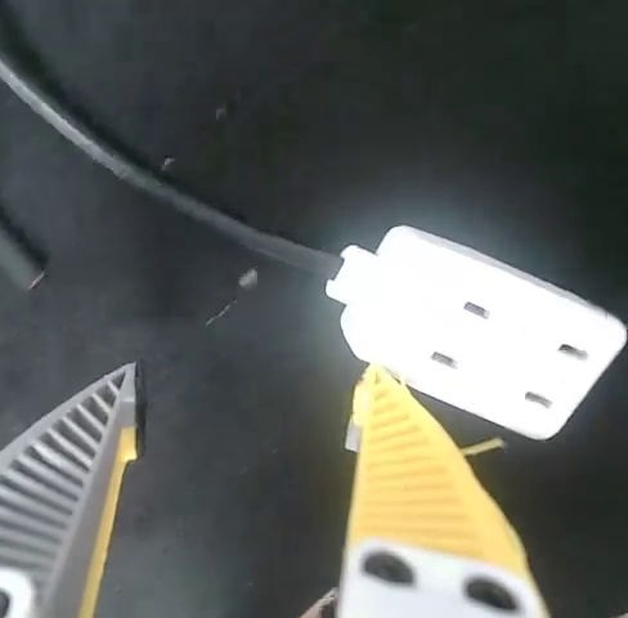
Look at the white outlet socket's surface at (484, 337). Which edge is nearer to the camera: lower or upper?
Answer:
Upper
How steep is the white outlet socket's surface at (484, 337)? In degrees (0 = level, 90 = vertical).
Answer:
9°
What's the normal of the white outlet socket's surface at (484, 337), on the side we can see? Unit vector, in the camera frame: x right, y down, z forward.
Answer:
[-0.01, 0.34, -0.94]
